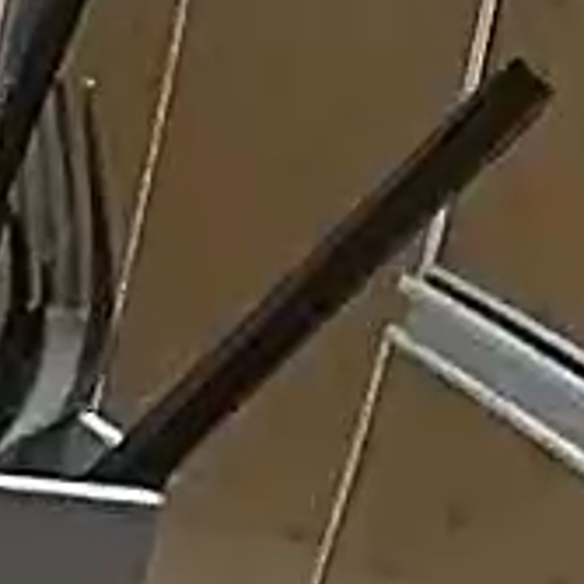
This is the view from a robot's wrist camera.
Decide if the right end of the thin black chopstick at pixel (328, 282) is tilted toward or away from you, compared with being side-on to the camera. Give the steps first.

Ends: right (540, 71); left (112, 494)
Axis, left to right (right, down, forward): [0.69, -0.67, -0.27]
Result: toward

